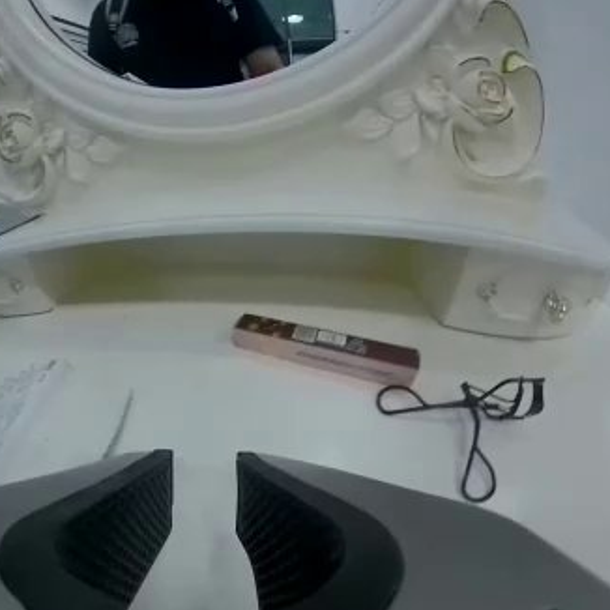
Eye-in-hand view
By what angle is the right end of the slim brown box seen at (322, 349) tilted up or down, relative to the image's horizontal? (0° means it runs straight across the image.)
14 degrees down.
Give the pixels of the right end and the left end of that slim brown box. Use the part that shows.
(418, 372) and (233, 327)
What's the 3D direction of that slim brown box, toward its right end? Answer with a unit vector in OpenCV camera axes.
(0.97, 0.20, -0.15)
